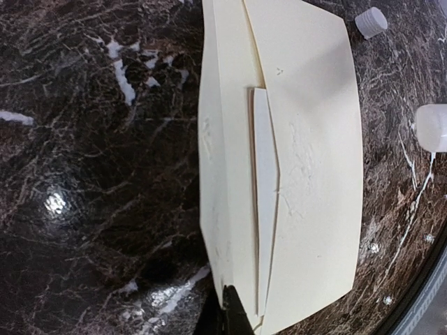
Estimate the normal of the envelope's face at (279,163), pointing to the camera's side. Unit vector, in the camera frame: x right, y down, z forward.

x=0.37, y=-0.02, z=-0.93

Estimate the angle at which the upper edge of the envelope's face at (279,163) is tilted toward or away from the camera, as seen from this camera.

2 deg away from the camera

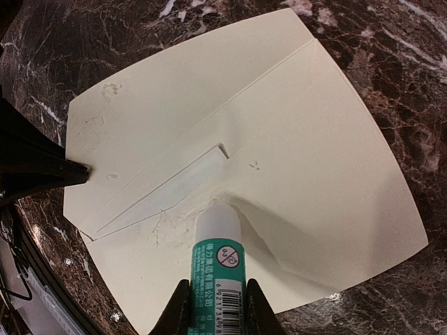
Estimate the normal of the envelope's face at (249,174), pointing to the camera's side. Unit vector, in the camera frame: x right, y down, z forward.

x=-0.38, y=0.13, z=-0.91

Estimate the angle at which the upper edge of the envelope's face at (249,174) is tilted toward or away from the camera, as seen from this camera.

9 deg toward the camera

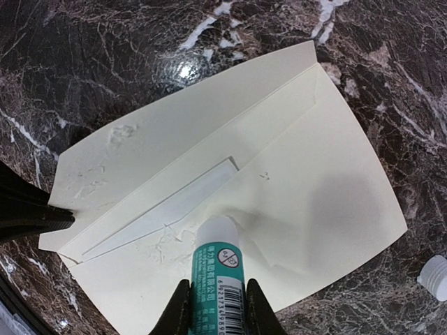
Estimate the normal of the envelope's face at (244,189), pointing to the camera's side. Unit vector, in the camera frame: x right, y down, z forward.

x=-0.14, y=0.12, z=-0.98

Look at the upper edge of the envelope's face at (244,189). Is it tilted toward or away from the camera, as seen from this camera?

toward the camera

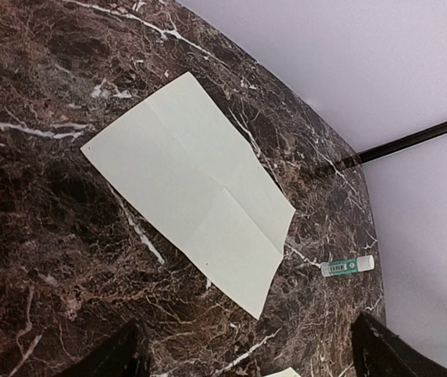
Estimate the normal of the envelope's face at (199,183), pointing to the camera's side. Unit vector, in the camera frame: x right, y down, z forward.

x=0.68, y=-0.30, z=-0.66

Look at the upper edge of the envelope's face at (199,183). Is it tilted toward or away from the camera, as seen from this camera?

away from the camera

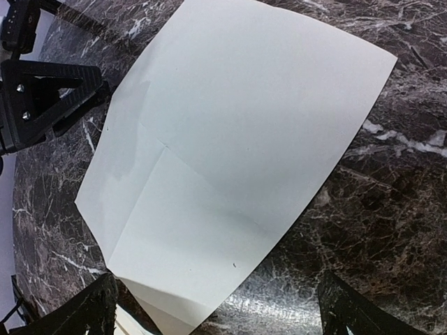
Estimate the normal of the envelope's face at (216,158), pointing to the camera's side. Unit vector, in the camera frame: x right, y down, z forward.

x=-0.46, y=-0.10, z=-0.88

